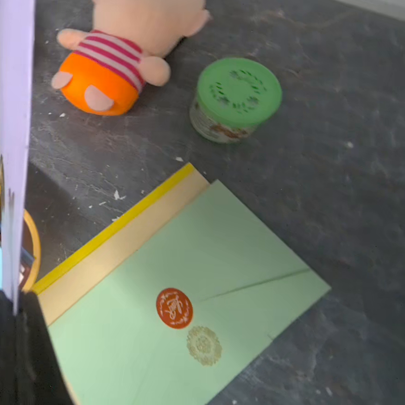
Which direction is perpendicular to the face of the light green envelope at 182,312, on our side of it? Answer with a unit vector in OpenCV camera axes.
x=0.25, y=-0.24, z=-0.94
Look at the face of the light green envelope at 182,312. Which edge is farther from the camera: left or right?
The right edge
